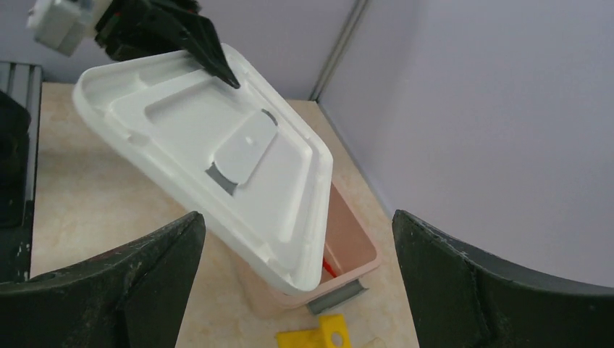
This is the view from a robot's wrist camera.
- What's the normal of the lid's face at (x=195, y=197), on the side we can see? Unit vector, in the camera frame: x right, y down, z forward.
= (0.72, -0.59, -0.37)
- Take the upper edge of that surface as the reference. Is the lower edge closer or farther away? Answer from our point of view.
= closer
